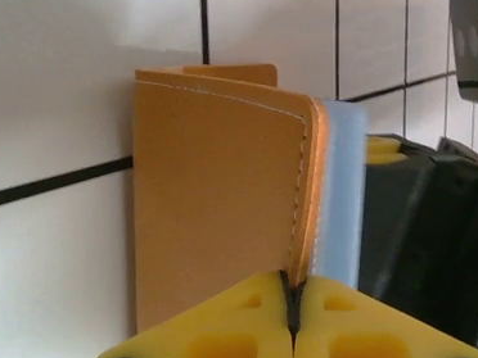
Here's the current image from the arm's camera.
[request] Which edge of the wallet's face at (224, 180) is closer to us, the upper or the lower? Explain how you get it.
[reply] Normal (right, down, forward): [-0.81, 0.15, -0.57]
Result: upper
